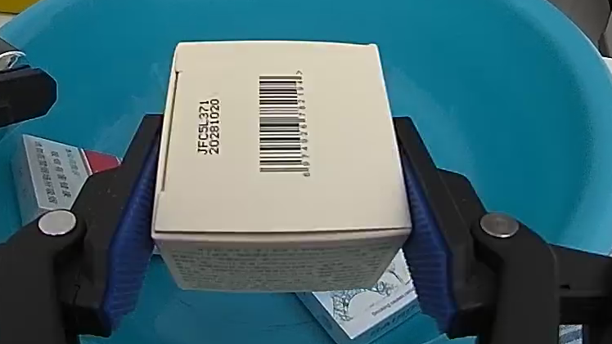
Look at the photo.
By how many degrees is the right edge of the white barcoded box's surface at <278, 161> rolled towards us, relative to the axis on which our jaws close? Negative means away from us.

-1

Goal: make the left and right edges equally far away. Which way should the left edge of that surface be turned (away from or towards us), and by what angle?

turn it away from us by 2°

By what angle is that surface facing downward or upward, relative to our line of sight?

upward by 29°

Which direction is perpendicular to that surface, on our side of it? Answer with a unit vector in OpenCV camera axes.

x=0.08, y=-0.47, z=-0.88

